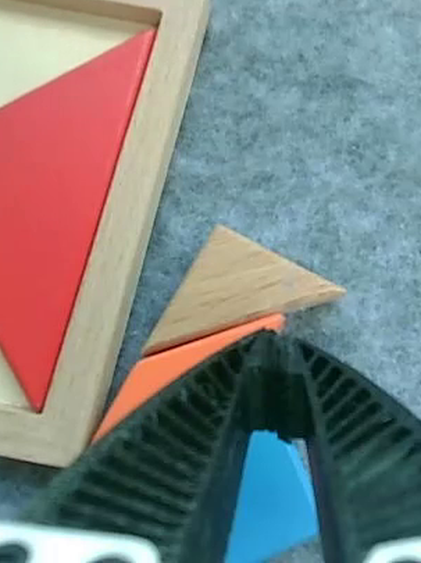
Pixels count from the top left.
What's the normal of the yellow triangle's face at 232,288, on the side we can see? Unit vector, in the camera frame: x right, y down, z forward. x=-0.15, y=-0.21, z=-0.97
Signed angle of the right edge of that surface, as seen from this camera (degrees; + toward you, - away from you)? 7
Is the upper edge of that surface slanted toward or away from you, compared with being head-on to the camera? away from me
